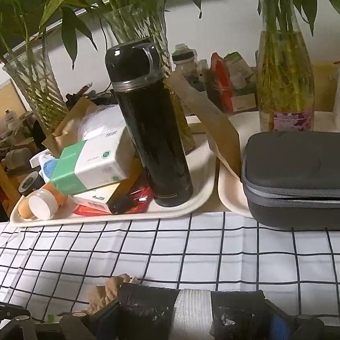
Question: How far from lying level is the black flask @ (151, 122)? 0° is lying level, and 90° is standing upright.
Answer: 89 degrees

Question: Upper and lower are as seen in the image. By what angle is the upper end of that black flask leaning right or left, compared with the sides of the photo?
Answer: 18 degrees left

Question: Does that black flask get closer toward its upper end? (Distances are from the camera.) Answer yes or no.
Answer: yes

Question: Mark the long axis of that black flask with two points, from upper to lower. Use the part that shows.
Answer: (125, 41) and (177, 205)

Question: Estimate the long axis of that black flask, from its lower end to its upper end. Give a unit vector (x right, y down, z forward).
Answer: x=-0.24, y=-0.77, z=-0.59

